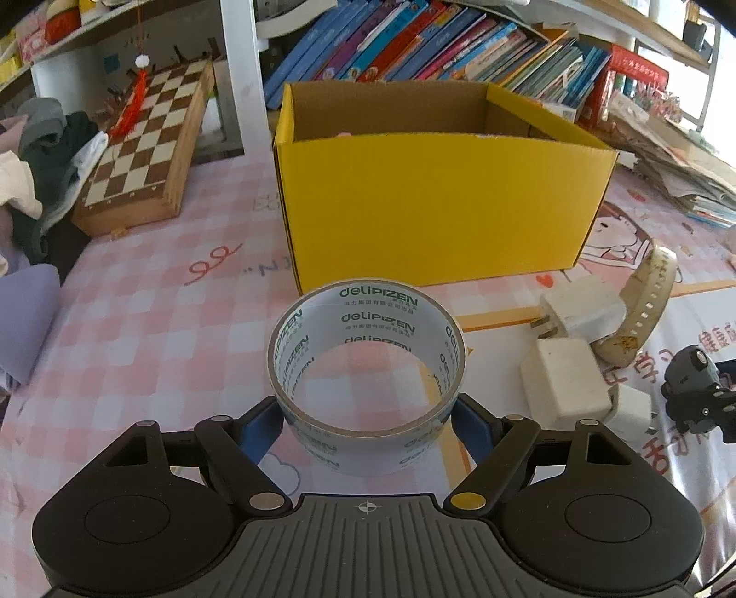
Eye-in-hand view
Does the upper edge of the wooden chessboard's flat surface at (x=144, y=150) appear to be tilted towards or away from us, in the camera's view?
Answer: Away
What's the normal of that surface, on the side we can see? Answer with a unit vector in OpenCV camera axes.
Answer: (0.05, -0.32, -0.95)
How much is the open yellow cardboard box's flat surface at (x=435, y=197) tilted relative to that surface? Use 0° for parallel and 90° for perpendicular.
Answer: 65 degrees
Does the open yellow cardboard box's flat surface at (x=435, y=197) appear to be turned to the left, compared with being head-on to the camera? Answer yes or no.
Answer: No
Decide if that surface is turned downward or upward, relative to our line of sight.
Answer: Down
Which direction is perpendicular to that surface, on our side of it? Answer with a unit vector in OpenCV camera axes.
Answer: (0.18, 0.72, -0.67)
